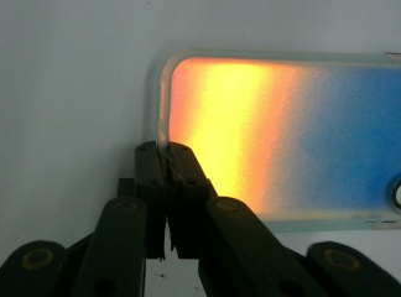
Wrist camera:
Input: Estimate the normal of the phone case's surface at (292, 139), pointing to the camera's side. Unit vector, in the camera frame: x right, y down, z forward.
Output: (0.34, 0.21, -0.92)
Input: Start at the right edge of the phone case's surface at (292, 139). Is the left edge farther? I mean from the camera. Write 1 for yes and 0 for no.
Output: 0
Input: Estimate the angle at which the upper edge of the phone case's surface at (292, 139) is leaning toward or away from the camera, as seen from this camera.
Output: Toward by 13 degrees.
